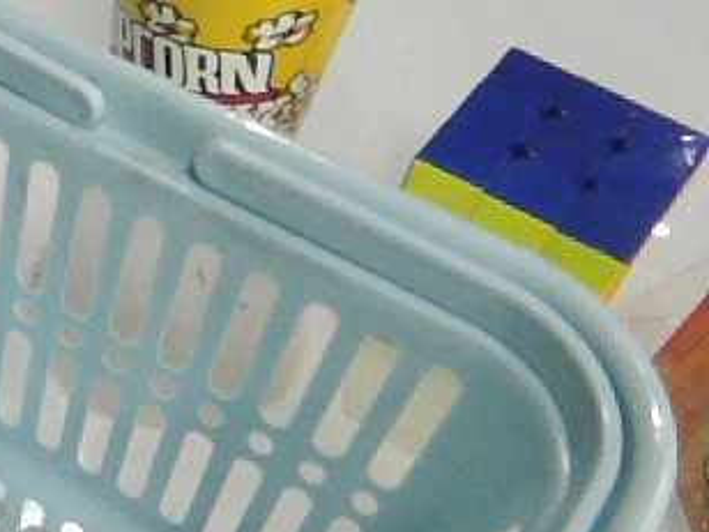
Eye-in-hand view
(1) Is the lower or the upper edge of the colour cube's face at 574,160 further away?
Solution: upper
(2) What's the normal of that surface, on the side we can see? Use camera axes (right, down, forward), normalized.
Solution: (0.30, -0.66, -0.69)
